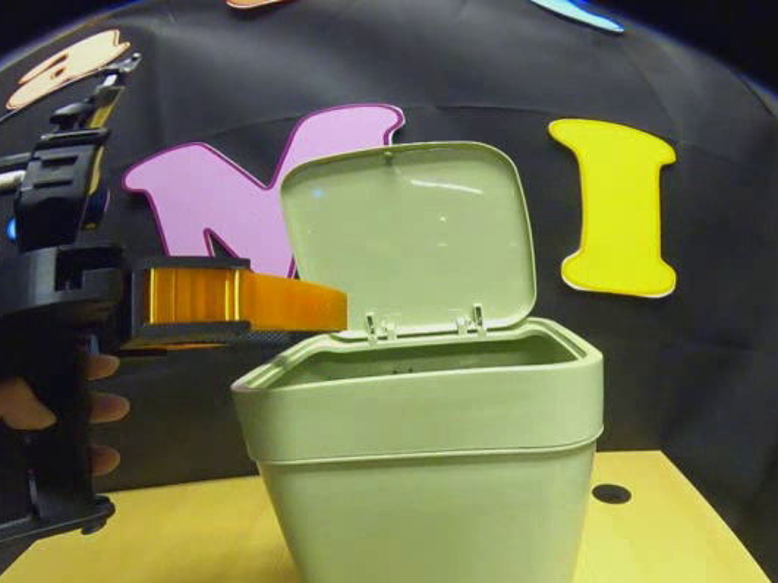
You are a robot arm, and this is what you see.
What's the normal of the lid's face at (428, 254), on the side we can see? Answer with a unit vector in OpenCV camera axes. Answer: x=-0.15, y=0.08, z=-0.99
